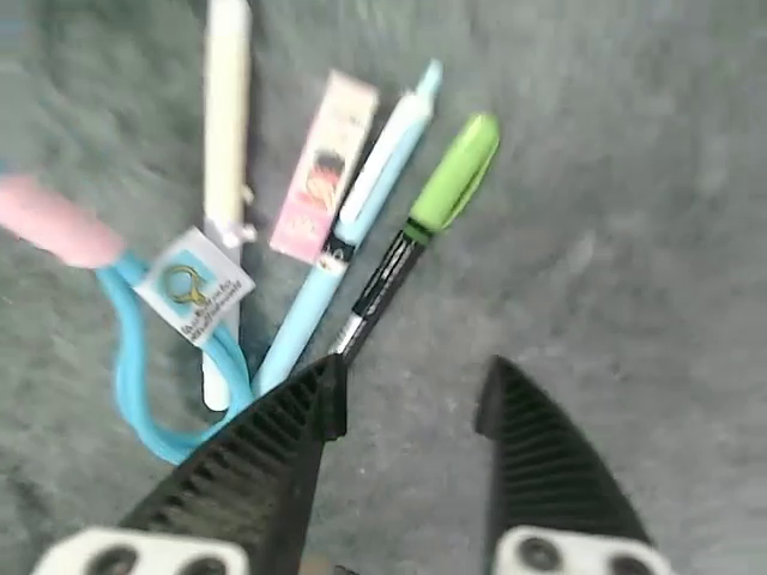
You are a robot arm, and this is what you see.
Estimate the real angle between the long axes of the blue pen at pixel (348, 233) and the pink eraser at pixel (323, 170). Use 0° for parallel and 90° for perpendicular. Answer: 6 degrees
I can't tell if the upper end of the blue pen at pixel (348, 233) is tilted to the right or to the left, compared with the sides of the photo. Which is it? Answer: To the right
